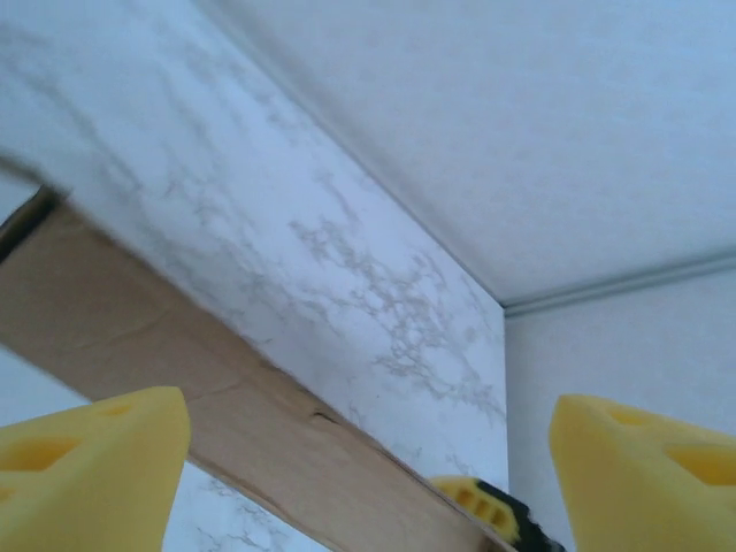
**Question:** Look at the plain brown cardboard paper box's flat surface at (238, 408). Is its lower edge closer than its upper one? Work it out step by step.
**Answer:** Normal (right, down, forward): (0.32, 0.25, -0.91)
Result: No

